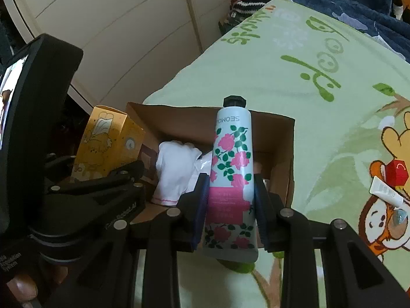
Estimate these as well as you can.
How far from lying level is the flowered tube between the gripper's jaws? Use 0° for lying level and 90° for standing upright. 6 deg
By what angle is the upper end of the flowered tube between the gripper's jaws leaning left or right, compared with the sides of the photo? right by 2 deg
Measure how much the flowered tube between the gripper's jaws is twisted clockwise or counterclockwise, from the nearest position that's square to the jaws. clockwise by 3 deg
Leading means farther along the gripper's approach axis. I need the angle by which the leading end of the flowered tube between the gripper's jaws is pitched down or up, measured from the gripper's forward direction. up by 54 deg
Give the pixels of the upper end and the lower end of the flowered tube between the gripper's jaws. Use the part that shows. (234, 95) and (228, 263)
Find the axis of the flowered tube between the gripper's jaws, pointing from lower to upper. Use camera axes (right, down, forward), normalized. x=0.08, y=-0.97, z=0.23
